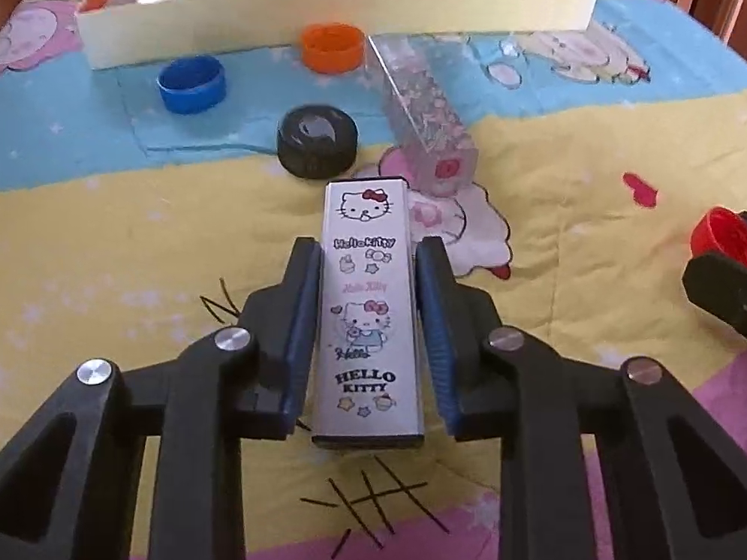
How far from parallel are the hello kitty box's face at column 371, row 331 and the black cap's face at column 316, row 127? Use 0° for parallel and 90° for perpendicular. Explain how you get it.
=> Normal (right, down, forward): (-0.03, -0.44, -0.90)
Other normal: (0.13, -0.48, -0.87)
Result: 10 degrees
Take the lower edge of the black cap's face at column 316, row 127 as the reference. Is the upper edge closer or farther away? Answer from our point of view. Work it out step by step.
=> Normal (right, down, forward): (0.13, -0.48, -0.87)
Result: Farther away
